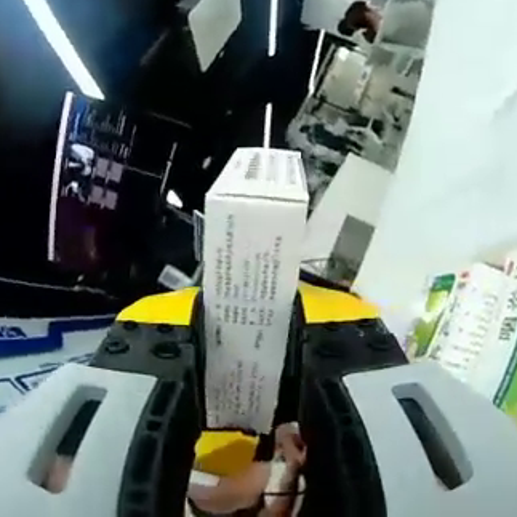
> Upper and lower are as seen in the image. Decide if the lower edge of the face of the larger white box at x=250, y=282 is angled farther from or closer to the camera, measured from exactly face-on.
farther from the camera
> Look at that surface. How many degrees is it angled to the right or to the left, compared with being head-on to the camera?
to the left by 2 degrees
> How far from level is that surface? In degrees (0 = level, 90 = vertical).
78 degrees
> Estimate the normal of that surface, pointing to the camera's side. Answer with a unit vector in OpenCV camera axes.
[-0.01, 0.42, -0.91]
